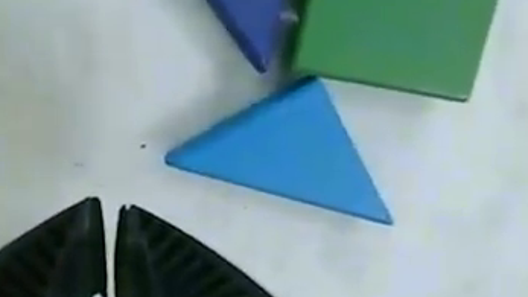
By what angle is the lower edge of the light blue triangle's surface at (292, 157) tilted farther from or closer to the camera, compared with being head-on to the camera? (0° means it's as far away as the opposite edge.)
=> Farther by 12 deg
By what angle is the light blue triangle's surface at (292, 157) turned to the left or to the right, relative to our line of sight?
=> Right by 12 deg
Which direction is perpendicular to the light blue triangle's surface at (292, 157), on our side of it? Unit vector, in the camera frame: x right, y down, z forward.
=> (0.16, 0.19, -0.97)
